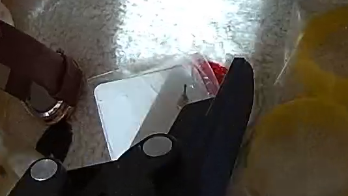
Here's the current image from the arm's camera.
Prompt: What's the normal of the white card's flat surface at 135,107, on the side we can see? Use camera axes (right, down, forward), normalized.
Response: [-0.47, -0.48, -0.74]

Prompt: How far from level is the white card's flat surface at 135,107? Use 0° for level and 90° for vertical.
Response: 8 deg.

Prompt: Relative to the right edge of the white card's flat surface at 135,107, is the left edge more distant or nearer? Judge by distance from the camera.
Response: More distant.

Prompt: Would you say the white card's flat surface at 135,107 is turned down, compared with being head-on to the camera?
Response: No.

